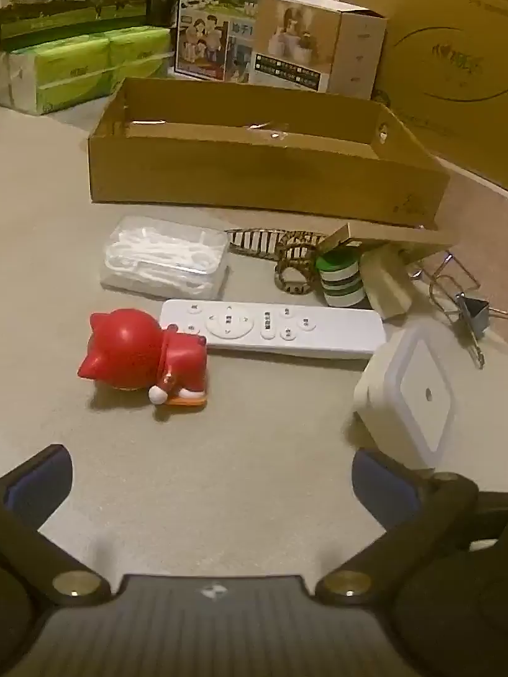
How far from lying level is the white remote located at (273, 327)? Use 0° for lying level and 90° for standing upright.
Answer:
4°.
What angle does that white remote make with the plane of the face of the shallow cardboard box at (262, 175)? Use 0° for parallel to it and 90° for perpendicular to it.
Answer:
8°.
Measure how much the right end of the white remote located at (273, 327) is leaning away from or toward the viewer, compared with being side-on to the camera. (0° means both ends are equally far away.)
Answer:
Away from the viewer by 3°.
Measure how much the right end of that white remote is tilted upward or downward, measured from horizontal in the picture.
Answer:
Downward by 6°.
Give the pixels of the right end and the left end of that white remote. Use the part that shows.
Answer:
(386, 339) and (160, 316)
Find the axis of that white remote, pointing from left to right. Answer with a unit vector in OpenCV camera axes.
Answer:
x=0.99, y=0.10, z=0.01
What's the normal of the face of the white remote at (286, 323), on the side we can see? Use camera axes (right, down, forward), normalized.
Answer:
x=0.07, y=-0.66, z=-0.75
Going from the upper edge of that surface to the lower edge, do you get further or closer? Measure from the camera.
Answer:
Closer.
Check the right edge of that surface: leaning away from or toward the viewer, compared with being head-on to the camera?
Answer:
Away from the viewer.
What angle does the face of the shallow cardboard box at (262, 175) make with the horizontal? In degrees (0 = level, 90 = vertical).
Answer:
89°.
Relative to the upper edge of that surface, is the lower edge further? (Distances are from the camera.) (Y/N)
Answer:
Y
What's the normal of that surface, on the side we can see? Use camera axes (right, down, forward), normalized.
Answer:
x=0.08, y=0.74, z=-0.67
